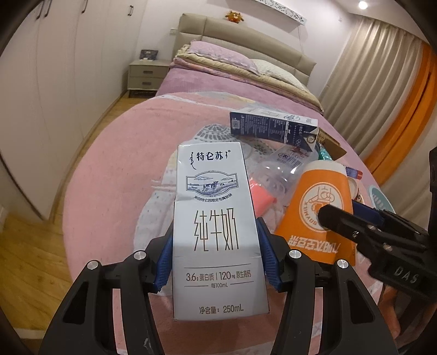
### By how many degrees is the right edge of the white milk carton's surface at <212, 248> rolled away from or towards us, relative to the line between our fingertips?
1 deg away from us

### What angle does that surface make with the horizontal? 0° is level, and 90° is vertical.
16 deg

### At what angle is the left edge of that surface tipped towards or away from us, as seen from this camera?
0 deg

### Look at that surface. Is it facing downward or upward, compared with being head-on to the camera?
upward

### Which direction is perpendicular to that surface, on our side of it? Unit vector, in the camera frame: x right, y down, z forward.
[0.03, -0.54, -0.84]

